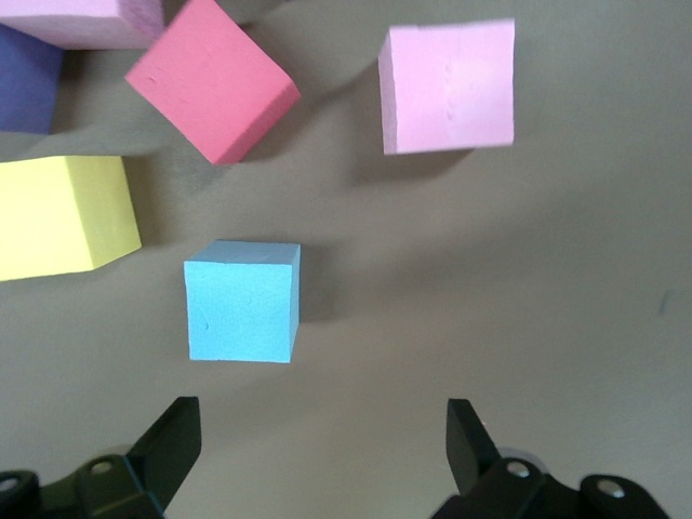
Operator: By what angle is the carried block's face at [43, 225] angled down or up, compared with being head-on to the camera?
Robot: down by 10 degrees
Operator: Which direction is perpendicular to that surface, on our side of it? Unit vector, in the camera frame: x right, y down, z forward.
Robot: (0.06, 0.21, -0.98)
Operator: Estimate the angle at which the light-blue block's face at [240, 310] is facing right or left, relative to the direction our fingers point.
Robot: right by 3 degrees
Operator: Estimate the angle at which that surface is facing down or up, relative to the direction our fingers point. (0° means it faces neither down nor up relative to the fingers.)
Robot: down by 9 degrees
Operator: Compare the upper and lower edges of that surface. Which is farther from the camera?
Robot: the lower edge
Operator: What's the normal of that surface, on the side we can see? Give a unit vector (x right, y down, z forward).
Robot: (0.04, 0.23, -0.97)
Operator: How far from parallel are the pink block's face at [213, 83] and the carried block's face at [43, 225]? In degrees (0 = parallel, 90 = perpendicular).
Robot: 2 degrees
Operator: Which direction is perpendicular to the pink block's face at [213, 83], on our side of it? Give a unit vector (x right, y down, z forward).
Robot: (0.03, 0.22, -0.98)
